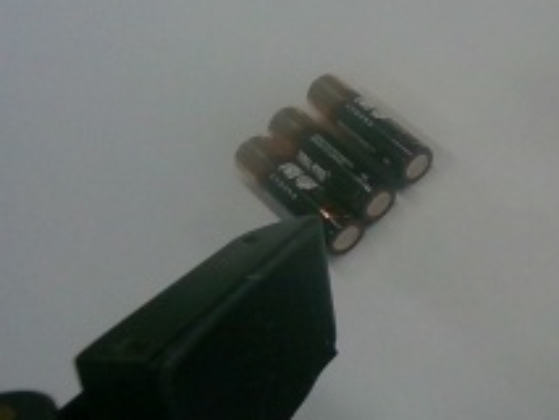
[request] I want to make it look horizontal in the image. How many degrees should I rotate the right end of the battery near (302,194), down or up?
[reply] Turn it 39 degrees up
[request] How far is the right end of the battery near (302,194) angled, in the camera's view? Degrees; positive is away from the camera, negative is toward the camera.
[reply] -36
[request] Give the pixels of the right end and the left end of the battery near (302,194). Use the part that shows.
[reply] (358,239) and (241,146)
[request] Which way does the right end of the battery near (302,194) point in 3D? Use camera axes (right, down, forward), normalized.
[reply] [0.60, 0.54, -0.59]
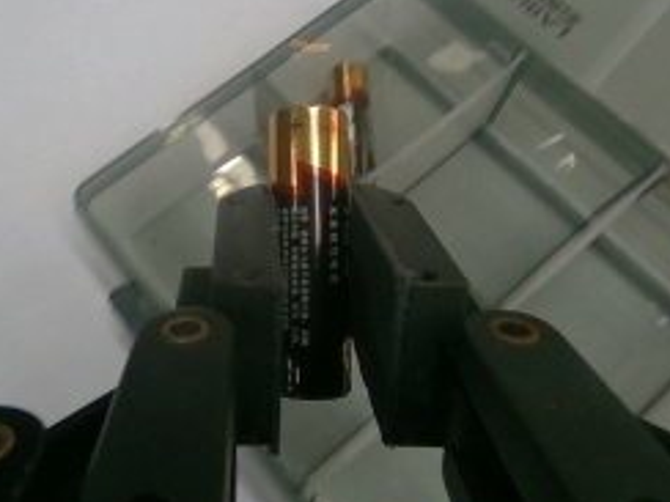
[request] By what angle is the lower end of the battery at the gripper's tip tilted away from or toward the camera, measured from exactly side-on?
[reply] 1 degree toward
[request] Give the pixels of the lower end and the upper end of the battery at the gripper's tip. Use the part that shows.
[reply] (321,399) and (314,107)
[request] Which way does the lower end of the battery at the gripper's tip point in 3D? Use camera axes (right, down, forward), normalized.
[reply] [0.02, 1.00, -0.02]
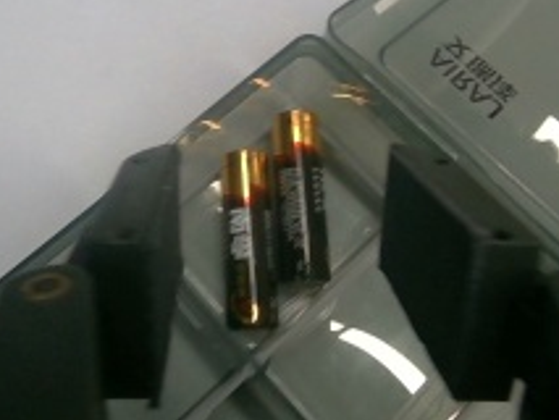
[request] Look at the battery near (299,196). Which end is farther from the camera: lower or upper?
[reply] Upper
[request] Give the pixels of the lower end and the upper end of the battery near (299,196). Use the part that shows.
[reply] (305,283) and (292,111)
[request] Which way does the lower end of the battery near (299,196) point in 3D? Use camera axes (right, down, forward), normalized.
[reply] [0.06, 0.98, -0.18]
